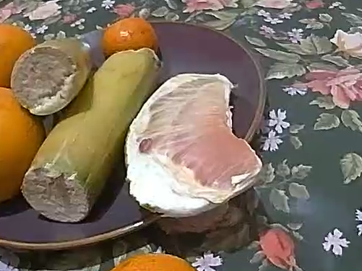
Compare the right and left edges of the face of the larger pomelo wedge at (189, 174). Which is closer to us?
right
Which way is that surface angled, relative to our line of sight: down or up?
up
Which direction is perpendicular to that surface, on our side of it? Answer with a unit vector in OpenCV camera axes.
x=-0.26, y=-0.75, z=-0.60
